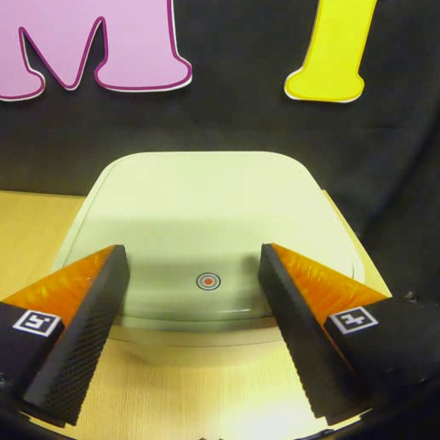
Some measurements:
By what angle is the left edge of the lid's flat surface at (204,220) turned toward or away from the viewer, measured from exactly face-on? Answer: toward the viewer by 1°
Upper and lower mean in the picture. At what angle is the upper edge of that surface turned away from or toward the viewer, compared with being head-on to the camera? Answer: away from the viewer by 45°
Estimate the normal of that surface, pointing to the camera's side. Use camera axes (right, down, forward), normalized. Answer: x=0.04, y=-0.71, z=-0.70
